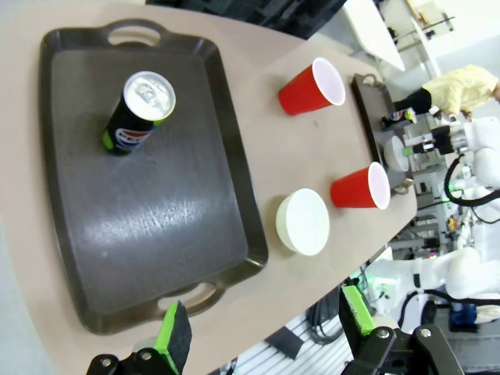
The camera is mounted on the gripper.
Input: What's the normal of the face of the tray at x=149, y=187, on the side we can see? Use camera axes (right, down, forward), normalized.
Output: (0.63, -0.17, -0.76)
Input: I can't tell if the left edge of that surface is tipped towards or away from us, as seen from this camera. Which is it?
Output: towards us
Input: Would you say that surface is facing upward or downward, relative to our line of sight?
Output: upward
